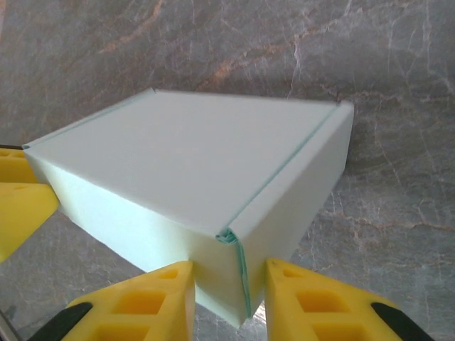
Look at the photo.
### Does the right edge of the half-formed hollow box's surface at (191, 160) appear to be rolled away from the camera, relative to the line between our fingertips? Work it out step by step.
Normal (right, down, forward): (-0.17, -0.81, -0.56)
Line between the fingertips: (1.00, 0.00, -0.01)
Result: no

